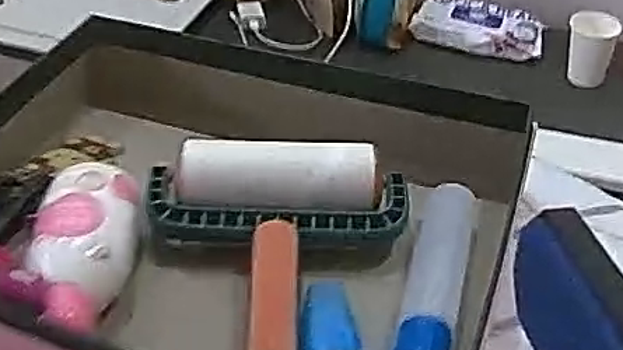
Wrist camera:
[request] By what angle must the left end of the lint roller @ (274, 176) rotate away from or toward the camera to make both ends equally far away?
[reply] 0°.
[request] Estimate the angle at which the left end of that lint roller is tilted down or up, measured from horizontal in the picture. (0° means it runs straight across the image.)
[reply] 2° up.
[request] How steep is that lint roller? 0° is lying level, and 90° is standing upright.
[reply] 1°.
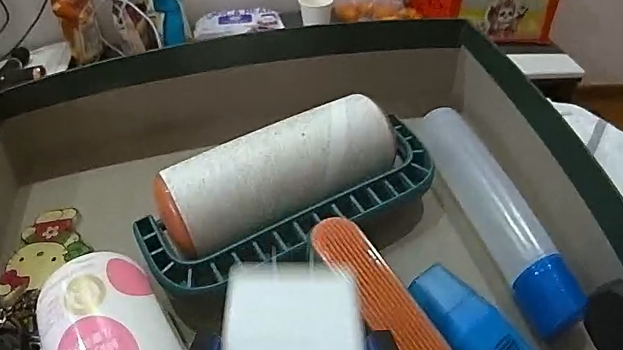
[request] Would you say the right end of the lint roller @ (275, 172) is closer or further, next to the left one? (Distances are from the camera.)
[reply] Further.
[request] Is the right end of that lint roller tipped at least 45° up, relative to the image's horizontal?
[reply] Nope.
